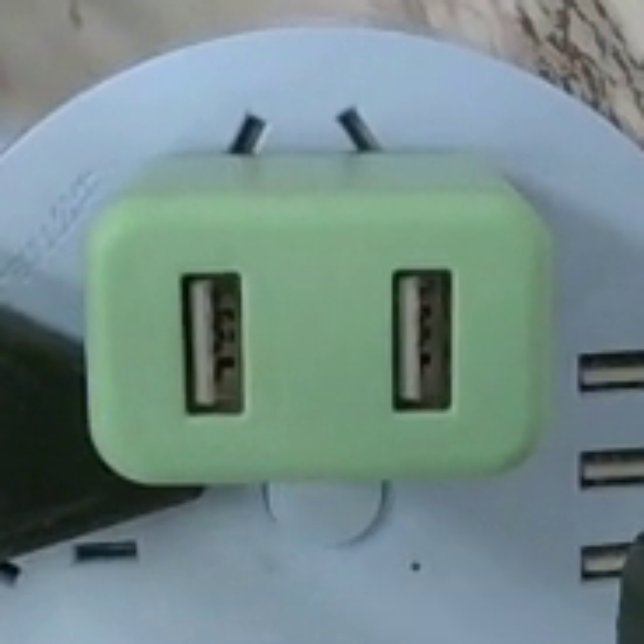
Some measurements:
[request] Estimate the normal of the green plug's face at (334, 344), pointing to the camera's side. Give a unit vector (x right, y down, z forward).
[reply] x=0.03, y=0.21, z=-0.98
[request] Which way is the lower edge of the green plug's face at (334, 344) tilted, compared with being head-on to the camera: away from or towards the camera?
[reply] Away.
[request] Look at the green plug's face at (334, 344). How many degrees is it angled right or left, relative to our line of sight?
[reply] Right by 2°.
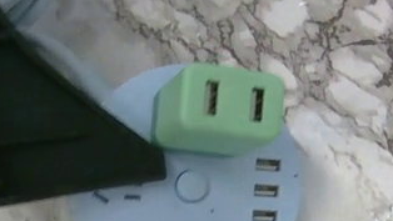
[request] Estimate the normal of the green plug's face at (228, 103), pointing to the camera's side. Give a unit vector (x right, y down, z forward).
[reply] x=0.34, y=-0.16, z=-0.93
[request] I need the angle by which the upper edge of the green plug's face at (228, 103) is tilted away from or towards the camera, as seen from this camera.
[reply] Away by 11°.
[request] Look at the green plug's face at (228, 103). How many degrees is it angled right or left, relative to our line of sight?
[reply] Right by 23°.
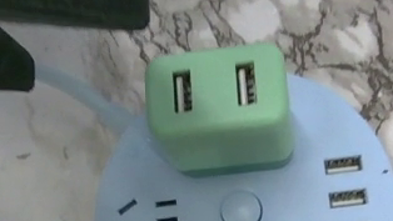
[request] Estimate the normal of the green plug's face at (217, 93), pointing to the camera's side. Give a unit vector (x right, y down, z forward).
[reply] x=-0.19, y=-0.32, z=-0.93
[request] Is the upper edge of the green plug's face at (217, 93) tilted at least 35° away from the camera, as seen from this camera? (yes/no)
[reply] No.
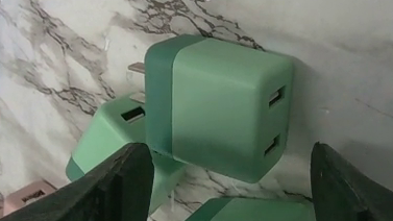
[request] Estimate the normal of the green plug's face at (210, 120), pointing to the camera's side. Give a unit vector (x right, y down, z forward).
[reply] x=-0.52, y=0.34, z=-0.78
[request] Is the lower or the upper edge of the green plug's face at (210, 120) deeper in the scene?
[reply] Lower.
